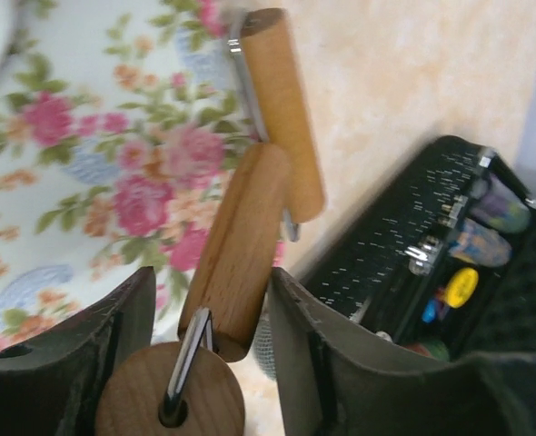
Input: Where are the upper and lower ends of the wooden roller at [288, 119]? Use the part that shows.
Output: [257, 10] and [316, 219]
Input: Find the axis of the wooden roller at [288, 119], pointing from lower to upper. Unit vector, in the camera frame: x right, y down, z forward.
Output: (-0.28, -0.75, -0.60)
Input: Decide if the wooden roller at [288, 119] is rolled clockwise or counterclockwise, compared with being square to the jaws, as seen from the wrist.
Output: Counterclockwise
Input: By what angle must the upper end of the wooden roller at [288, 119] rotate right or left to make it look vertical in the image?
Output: Turn it right by 16°
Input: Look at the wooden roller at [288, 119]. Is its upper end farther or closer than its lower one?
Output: Closer
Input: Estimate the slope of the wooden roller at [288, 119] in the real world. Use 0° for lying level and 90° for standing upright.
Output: 5°
